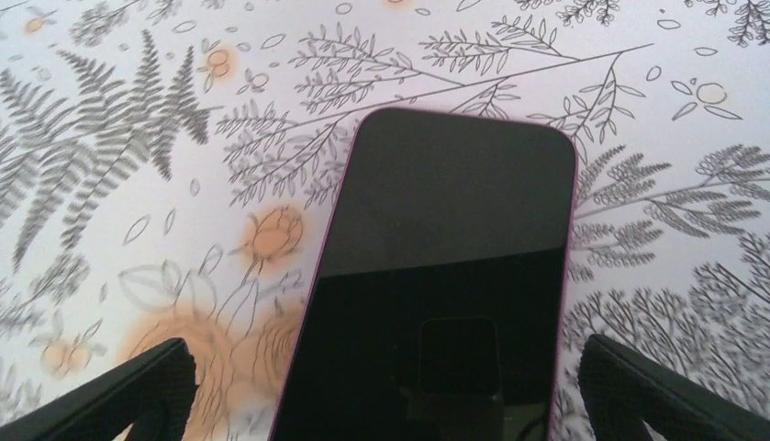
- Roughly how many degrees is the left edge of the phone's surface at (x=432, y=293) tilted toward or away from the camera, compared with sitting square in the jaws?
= away by 6°
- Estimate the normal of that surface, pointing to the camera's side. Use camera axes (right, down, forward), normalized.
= x=-0.14, y=-0.31, z=-0.94
